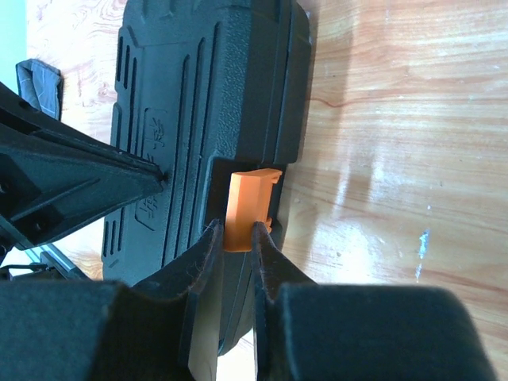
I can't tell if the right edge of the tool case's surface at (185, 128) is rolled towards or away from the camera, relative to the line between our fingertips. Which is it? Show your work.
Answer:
Normal (right, down, forward): [-0.66, 0.03, -0.75]
Line between the fingertips: [1.00, 0.00, 0.01]
Result: Towards the camera.
